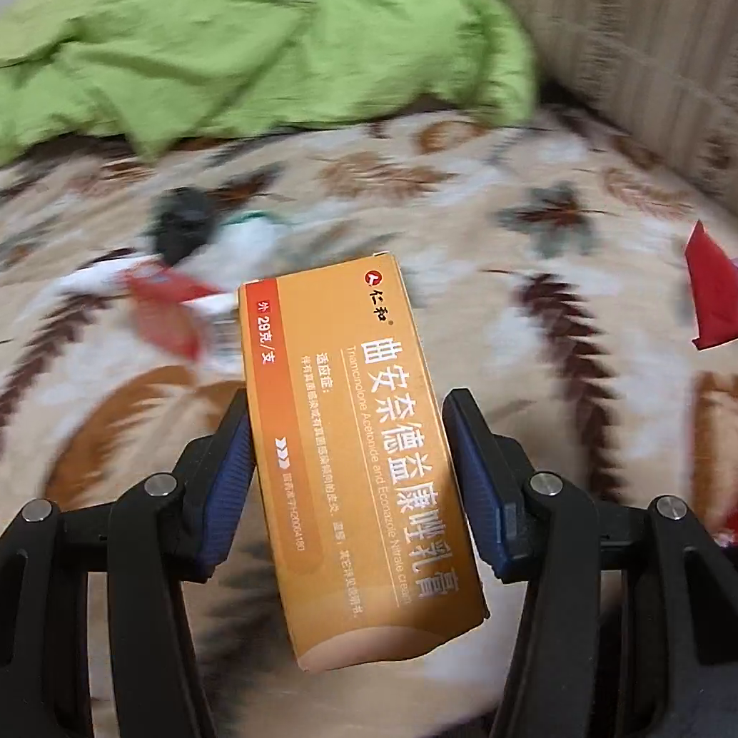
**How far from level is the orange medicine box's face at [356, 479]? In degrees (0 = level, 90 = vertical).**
20°.

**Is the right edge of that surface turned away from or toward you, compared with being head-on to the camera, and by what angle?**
Toward by 1°.

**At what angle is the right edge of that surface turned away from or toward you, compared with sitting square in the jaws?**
Toward by 2°.

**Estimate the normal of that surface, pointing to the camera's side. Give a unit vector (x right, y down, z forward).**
(0.00, -0.35, -0.94)

